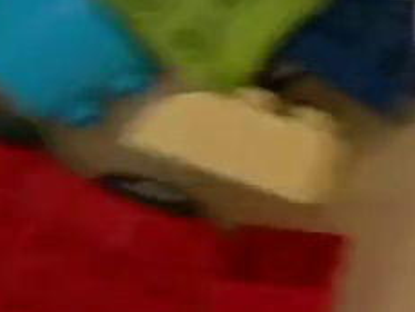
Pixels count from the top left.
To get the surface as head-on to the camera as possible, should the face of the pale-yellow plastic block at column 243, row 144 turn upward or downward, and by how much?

Turn it 3 deg down

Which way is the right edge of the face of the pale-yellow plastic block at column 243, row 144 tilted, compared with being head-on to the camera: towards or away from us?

Towards

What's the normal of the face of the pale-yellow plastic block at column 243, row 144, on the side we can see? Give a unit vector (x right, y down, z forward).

[-0.32, -0.03, -0.95]

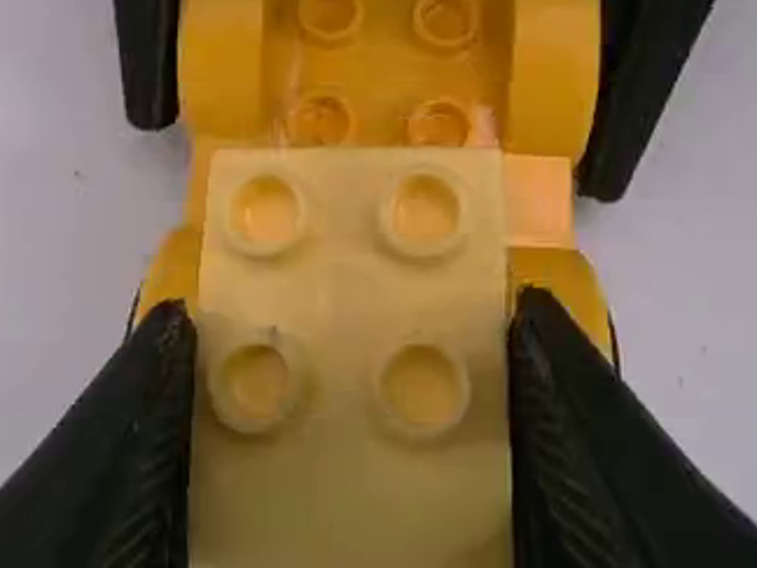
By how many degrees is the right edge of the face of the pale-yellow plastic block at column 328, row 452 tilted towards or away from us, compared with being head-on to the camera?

7 deg towards

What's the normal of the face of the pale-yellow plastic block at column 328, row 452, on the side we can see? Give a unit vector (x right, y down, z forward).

[-0.07, -0.10, -0.99]

